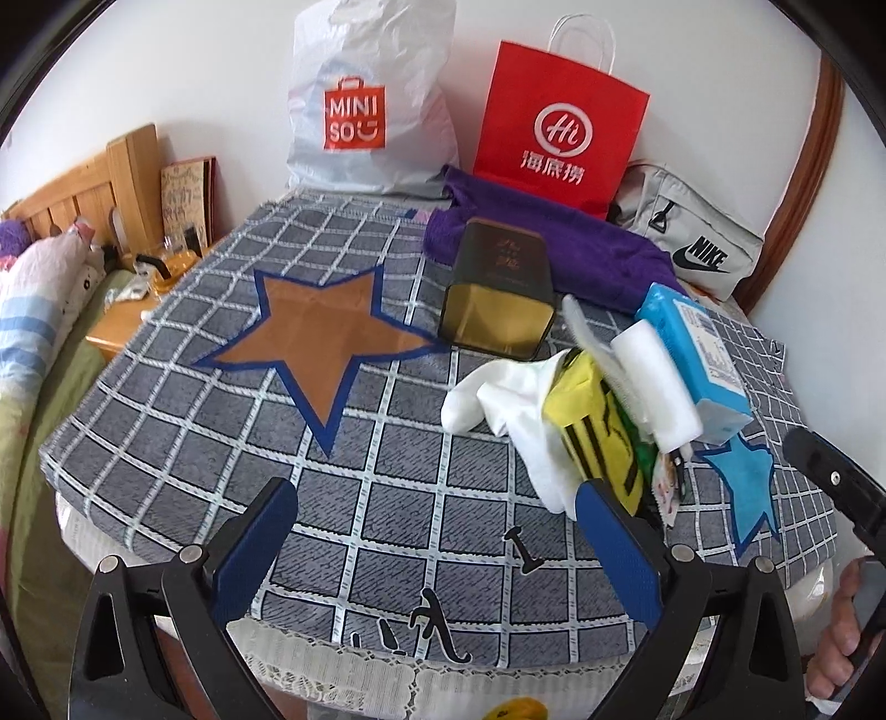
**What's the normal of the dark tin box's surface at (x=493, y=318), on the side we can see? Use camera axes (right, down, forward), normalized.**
[-0.18, 0.71, -0.68]

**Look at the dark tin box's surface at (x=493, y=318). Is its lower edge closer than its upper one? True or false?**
false

